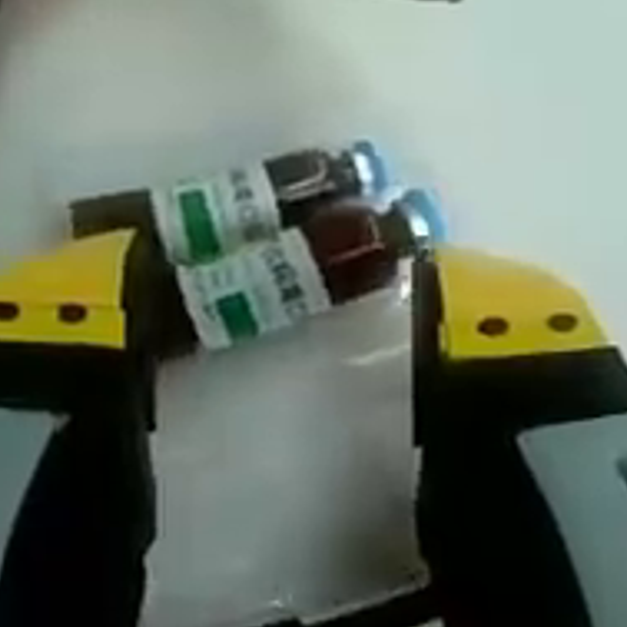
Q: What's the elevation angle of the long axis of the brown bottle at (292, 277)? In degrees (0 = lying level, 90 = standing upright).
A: 1 degree
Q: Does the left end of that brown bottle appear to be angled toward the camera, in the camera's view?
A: Yes
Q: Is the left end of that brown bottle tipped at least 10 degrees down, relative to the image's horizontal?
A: Yes
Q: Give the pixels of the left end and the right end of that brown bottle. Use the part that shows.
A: (144, 331) and (437, 212)
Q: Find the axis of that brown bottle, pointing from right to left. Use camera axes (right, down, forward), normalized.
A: x=-0.89, y=0.41, z=-0.19
